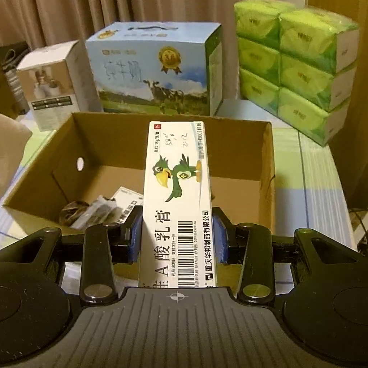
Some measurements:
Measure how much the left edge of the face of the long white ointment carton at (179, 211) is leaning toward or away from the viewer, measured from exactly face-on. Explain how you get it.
Normal (right, down, forward): x=0.00, y=-0.49, z=-0.87
Result: Away by 1°
